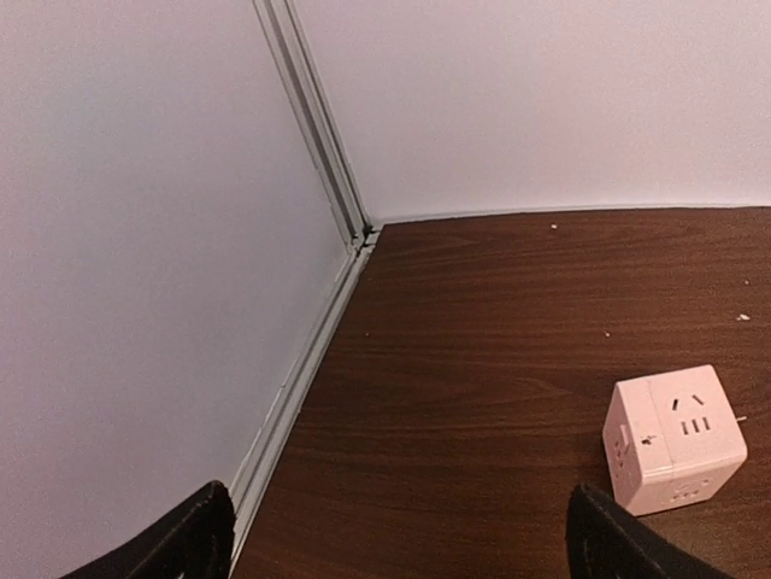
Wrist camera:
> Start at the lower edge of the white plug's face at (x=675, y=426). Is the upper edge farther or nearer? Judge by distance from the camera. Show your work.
Normal (right, down, forward): [-0.27, -0.75, -0.60]
Result: Farther.
